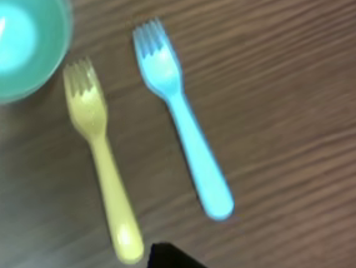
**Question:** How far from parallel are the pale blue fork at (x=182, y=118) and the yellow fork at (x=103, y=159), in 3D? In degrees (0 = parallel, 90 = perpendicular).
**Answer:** 8°

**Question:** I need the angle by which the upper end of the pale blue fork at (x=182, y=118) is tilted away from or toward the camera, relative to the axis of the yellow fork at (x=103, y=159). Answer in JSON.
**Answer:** {"direction": "toward", "degrees": 3}

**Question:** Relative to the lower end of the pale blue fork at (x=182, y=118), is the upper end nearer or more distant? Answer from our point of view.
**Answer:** nearer

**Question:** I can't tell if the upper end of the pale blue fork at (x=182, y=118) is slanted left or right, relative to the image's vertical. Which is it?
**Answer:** left

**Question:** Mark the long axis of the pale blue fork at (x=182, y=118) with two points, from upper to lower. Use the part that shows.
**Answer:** (x=141, y=25) and (x=226, y=219)

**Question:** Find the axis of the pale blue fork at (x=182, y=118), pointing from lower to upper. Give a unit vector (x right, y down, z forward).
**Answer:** (-0.36, -0.89, -0.30)

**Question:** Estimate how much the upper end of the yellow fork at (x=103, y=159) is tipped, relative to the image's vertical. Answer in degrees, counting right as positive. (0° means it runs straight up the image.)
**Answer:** -17

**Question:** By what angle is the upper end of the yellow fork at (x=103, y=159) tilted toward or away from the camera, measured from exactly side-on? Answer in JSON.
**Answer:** {"direction": "toward", "degrees": 16}

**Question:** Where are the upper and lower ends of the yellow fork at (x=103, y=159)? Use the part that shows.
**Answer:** (x=74, y=62) and (x=134, y=263)

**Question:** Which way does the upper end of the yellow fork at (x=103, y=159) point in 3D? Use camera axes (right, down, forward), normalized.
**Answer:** (-0.24, -0.94, -0.25)

